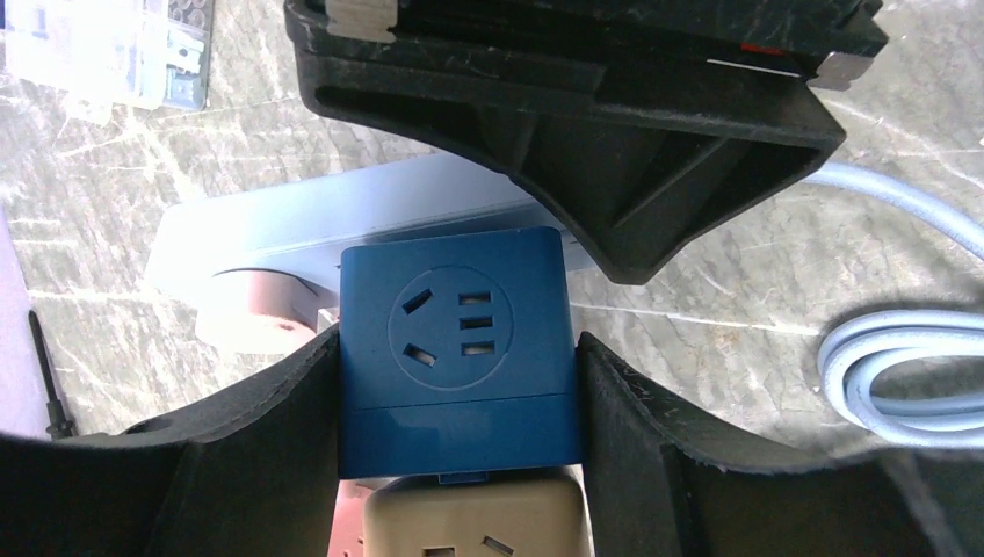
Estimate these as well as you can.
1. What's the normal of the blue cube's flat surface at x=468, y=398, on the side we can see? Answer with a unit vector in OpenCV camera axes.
x=-0.06, y=-0.25, z=-0.97
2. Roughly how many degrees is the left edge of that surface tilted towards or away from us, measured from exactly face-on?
Away by 6 degrees.
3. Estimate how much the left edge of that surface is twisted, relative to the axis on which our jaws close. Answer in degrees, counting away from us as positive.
4
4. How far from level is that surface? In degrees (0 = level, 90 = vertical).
29 degrees.
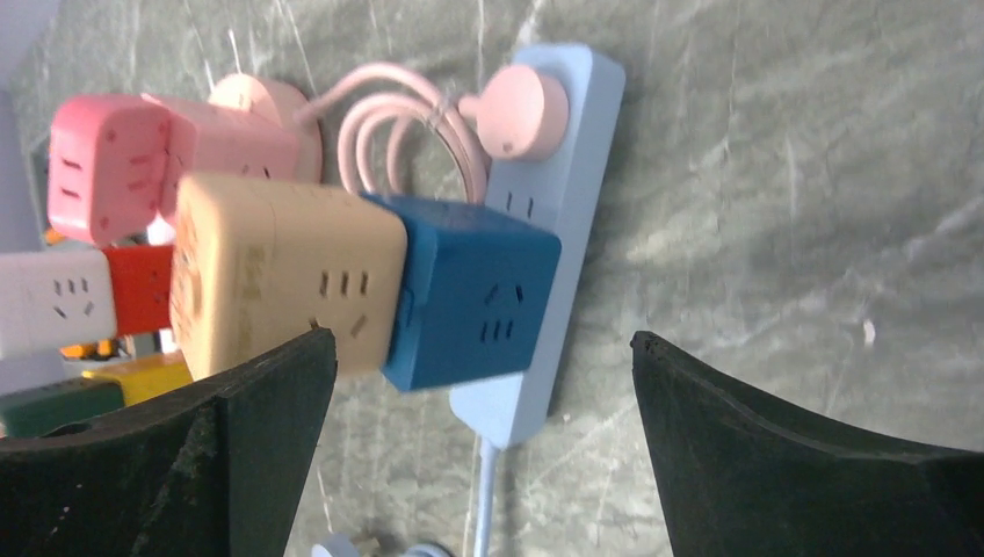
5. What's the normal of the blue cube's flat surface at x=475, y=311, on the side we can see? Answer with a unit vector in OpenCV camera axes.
x=0.63, y=0.33, z=-0.71
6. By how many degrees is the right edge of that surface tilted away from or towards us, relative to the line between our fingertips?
Away by 40 degrees.
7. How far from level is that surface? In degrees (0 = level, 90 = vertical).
75 degrees.
